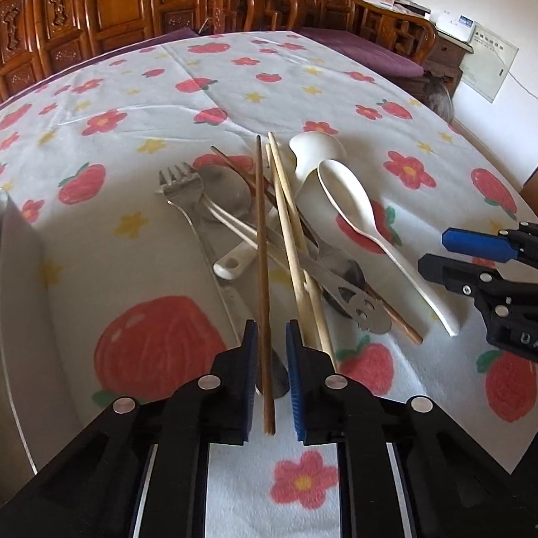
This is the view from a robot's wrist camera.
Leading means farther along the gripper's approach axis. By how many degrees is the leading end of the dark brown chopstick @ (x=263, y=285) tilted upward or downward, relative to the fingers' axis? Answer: upward by 42 degrees
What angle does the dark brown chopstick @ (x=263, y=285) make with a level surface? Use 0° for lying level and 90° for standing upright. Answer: 2 degrees
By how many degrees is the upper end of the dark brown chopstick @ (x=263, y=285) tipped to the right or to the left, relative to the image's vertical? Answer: to the left by 2 degrees
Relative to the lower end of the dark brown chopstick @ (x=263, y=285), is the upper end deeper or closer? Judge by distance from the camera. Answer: deeper
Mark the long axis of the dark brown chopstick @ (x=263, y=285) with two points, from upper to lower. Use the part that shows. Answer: (x=259, y=135) and (x=269, y=434)
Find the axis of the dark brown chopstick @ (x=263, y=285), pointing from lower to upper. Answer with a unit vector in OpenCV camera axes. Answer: [-0.04, -0.86, 0.51]
